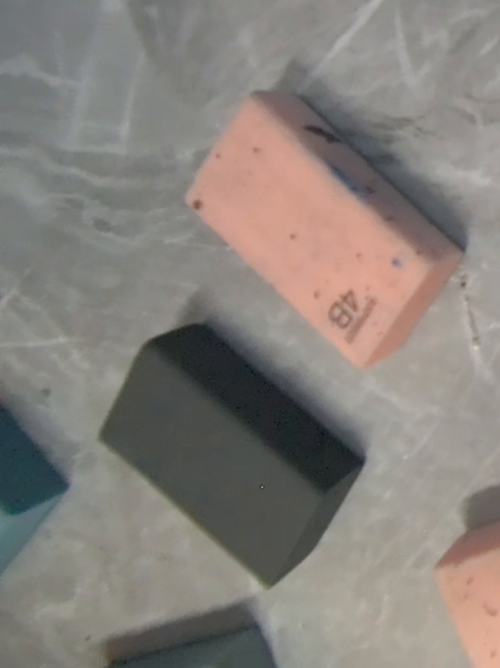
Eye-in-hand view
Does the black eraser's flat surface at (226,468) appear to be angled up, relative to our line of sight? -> No
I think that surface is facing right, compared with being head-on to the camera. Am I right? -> No
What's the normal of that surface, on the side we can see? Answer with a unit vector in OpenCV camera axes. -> x=-0.75, y=0.28, z=-0.59
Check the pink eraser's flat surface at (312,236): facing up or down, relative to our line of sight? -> Down
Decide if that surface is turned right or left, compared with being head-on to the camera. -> Left
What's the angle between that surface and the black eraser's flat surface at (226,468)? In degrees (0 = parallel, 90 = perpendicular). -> 1°
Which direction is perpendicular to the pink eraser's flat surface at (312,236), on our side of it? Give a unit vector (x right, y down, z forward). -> x=-0.75, y=0.27, z=-0.60
